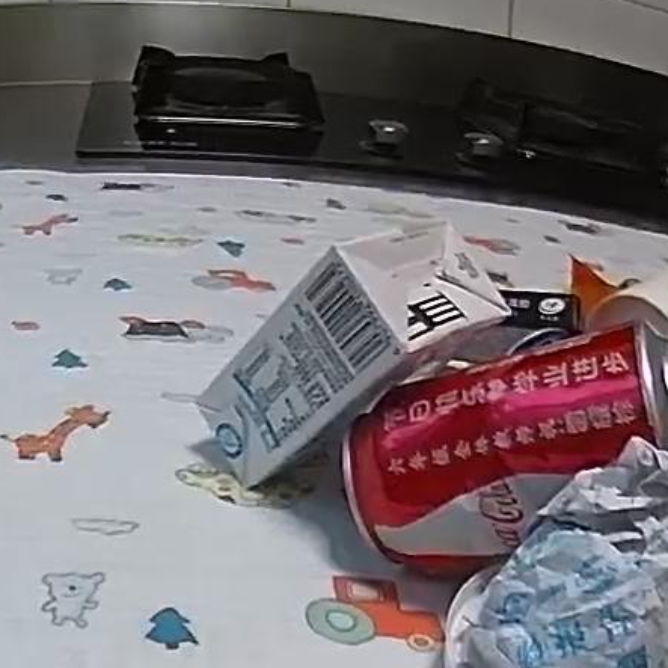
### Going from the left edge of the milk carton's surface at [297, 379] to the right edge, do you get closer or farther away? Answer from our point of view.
closer

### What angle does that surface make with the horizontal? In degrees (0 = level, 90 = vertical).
90 degrees

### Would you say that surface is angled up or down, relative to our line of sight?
down

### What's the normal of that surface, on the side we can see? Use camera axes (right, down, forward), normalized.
x=-0.68, y=0.23, z=-0.70

